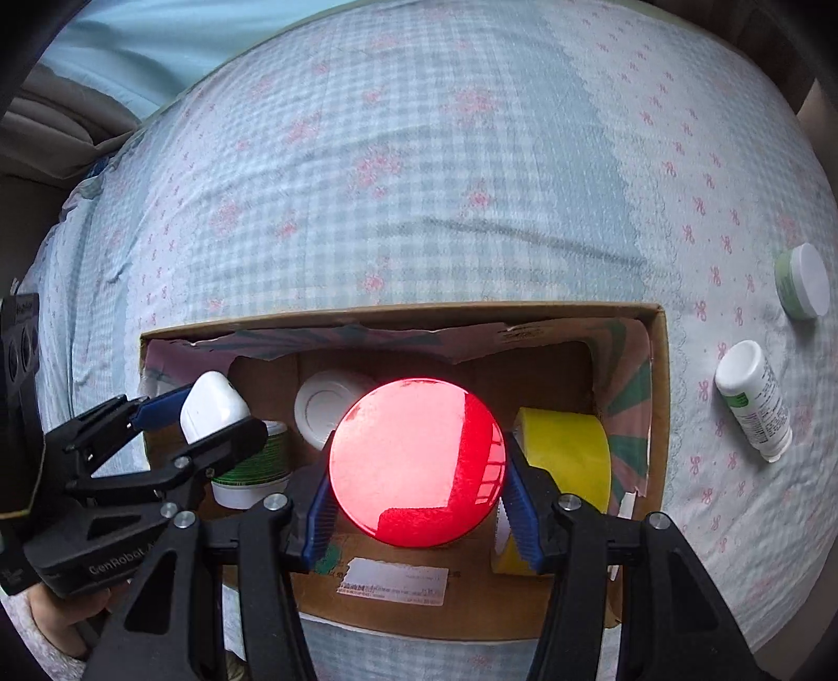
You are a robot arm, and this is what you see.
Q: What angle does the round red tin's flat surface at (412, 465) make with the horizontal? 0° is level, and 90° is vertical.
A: 29 deg.
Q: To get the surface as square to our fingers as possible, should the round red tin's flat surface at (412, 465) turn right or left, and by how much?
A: Turn it right by 6 deg.
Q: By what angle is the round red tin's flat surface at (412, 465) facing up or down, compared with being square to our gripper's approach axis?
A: Up by 42 deg.
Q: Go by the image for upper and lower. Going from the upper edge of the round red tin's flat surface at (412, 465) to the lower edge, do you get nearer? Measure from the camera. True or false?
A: True.
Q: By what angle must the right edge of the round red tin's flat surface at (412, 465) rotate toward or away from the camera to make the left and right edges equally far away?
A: Turn it away from the camera by 5 deg.
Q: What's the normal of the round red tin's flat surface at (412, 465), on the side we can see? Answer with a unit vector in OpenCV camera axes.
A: [-0.07, -0.51, -0.86]
